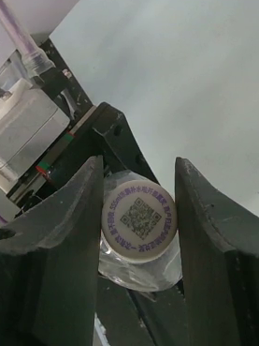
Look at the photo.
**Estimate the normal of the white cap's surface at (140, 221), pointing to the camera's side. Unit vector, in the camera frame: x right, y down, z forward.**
[0.07, -0.20, -0.98]

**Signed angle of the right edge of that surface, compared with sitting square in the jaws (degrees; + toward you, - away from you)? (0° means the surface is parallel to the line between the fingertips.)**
-6

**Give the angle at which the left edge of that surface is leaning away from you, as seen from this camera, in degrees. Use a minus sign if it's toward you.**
-5

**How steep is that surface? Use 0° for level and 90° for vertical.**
39°

